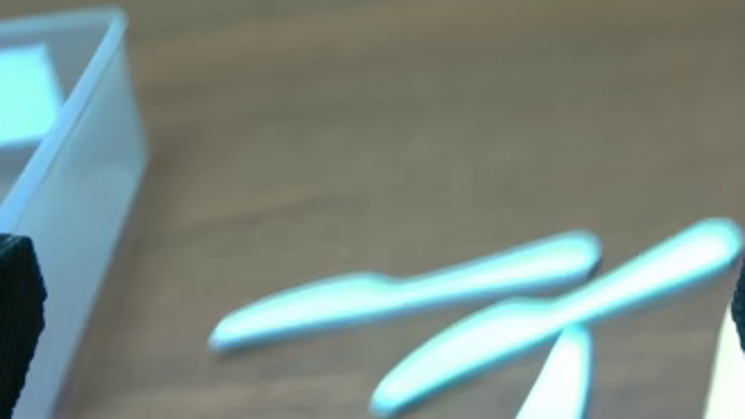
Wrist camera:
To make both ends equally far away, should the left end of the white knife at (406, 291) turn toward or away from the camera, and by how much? 0°
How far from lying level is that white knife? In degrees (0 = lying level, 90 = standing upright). 0°
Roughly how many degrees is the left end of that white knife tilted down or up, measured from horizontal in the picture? 11° down
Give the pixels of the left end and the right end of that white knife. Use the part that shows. (208, 329) and (602, 253)
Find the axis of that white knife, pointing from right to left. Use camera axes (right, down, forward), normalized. x=-0.98, y=0.18, z=0.02
